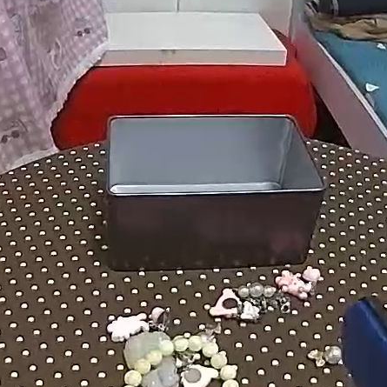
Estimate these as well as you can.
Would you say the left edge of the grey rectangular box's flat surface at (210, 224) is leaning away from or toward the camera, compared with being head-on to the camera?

toward the camera

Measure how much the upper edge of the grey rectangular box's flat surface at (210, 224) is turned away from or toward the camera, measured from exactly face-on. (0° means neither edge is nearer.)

toward the camera by 42°

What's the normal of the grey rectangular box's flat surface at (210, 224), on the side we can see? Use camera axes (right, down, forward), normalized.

x=0.12, y=0.62, z=-0.77

